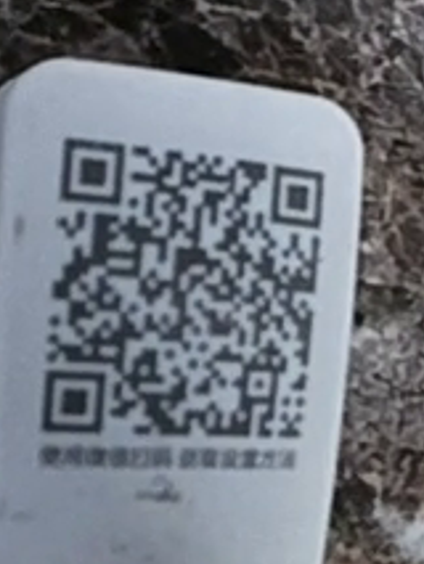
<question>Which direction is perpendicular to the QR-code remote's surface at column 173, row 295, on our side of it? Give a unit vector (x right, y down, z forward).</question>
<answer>[0.41, 0.00, -0.91]</answer>
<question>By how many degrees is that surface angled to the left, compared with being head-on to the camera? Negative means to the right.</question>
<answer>-22</answer>
